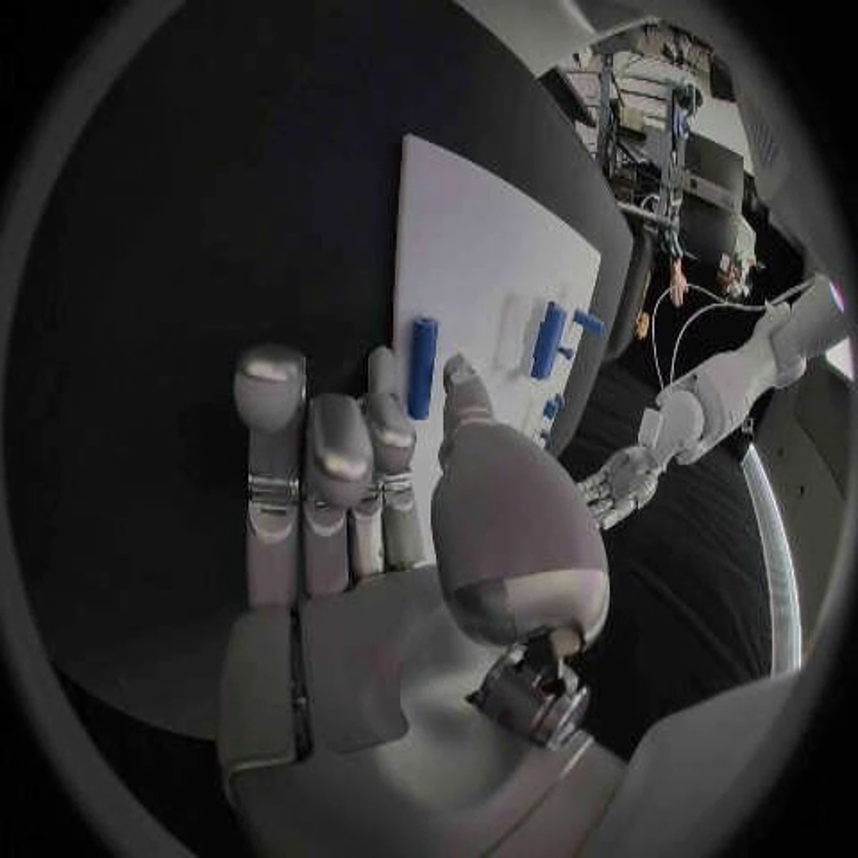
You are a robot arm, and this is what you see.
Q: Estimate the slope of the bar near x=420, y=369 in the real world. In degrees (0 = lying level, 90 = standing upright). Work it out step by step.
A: Ends: upper x=425, y=317; lower x=416, y=420
Axis, lower to upper (right, down, forward): x=0.11, y=-0.81, z=-0.58
Up: x=0.63, y=0.53, z=-0.57
Result: 2°.
